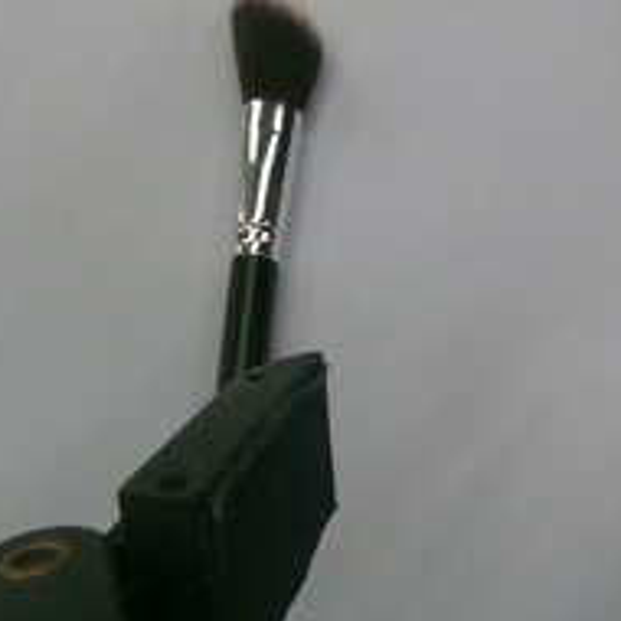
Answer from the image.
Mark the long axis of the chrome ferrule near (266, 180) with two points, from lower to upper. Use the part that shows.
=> (256, 256) and (276, 101)
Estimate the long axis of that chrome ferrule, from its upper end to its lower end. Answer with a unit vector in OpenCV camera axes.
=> [-0.11, 0.95, -0.30]
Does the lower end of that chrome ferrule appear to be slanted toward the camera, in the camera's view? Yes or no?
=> Yes
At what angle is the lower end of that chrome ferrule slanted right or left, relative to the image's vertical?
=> 7 degrees left
